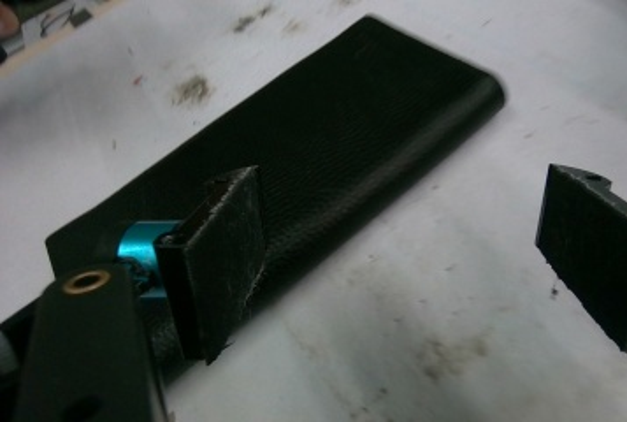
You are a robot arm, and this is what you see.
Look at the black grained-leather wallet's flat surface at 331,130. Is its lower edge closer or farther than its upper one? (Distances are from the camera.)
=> Closer.
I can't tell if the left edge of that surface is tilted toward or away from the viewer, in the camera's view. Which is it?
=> Away.
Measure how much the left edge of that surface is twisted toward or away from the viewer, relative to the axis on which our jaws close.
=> Away by 13 degrees.
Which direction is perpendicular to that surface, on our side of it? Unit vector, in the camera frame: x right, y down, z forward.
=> (-0.34, -0.51, -0.79)
